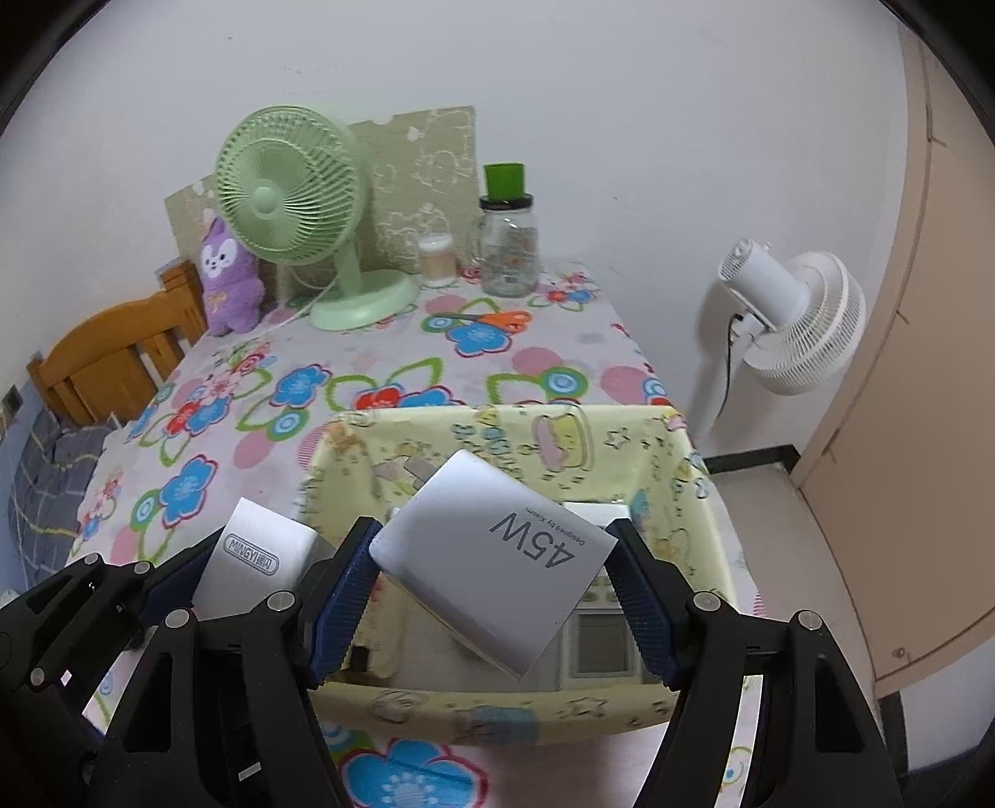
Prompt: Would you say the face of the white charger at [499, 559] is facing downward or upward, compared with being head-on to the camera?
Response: up

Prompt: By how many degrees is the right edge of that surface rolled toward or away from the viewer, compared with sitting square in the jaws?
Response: 4 deg toward

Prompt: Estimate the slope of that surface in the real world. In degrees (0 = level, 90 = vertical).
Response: 6 deg

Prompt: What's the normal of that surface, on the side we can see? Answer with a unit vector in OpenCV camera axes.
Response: x=-0.06, y=-0.68, z=-0.73

